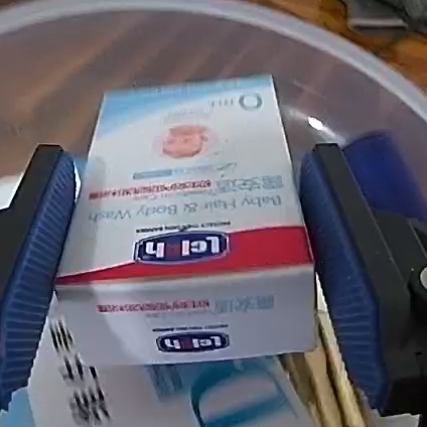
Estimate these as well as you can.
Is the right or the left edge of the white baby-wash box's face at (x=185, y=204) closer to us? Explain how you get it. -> Normal (right, down, forward): [-0.15, -0.72, -0.67]
Result: the right edge
